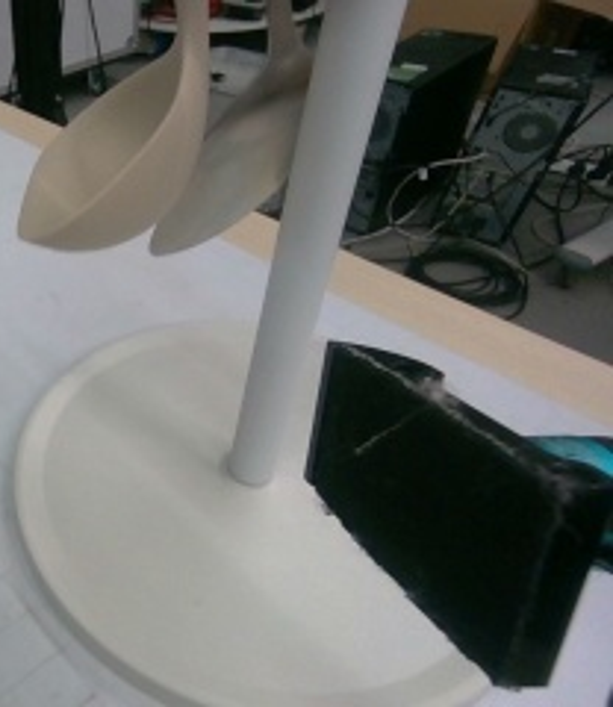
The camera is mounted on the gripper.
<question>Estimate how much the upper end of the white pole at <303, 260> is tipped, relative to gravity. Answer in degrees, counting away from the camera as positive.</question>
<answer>4</answer>
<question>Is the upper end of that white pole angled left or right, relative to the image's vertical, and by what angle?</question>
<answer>Right by 14 degrees</answer>
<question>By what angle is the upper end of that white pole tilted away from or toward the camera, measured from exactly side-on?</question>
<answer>Toward the camera by 32 degrees</answer>
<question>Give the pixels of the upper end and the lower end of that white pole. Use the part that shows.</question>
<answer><368, 1> and <246, 483></answer>
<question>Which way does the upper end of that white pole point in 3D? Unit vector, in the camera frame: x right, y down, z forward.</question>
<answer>x=0.20, y=-0.79, z=-0.58</answer>
